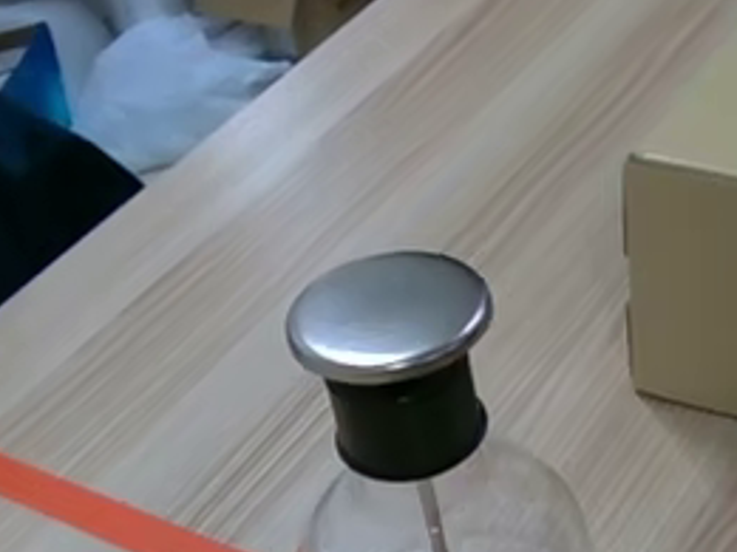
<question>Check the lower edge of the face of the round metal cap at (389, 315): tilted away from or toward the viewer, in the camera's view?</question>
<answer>Toward</answer>
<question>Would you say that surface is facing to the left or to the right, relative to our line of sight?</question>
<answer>Left</answer>
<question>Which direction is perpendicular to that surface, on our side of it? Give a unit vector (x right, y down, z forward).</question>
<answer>(-0.17, -0.82, -0.54)</answer>
